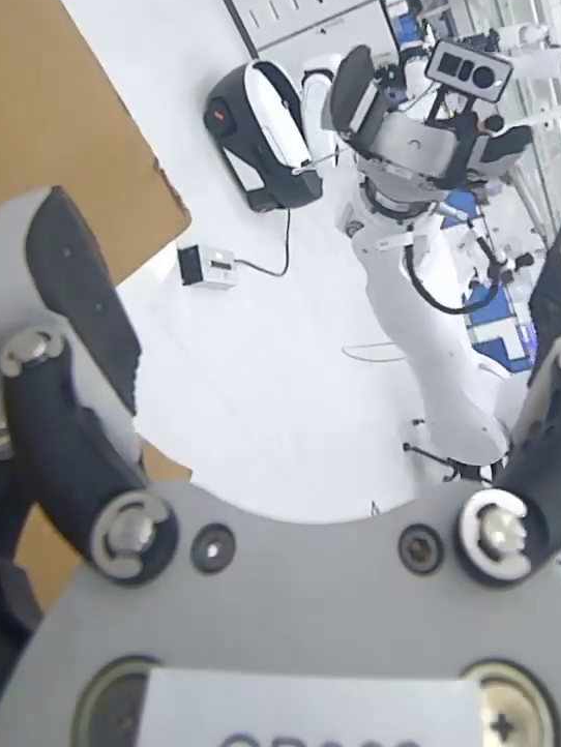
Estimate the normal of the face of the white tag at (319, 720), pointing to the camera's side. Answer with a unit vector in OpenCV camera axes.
(-0.04, -0.60, -0.80)
